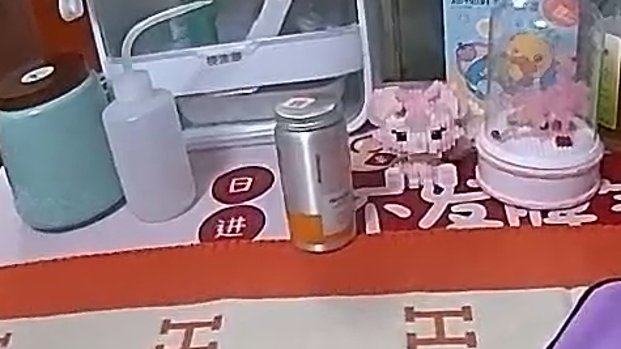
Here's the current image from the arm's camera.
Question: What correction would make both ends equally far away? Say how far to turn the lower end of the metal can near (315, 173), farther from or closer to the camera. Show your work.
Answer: Ends: lower (326, 251); upper (304, 94)
Axis, upper to lower (right, down, forward): [0.13, 0.91, 0.38]
Result: turn it 23° closer to the camera

